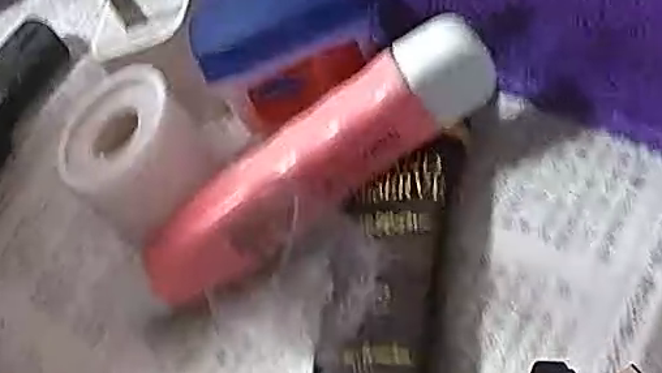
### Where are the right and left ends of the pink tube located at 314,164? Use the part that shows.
482,44 and 155,292

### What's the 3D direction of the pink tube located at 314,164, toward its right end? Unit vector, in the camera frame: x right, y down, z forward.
x=0.79, y=-0.57, z=-0.24

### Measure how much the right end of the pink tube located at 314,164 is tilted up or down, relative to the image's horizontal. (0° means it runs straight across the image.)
Up by 37 degrees

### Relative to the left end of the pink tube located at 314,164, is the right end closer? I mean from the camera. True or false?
True

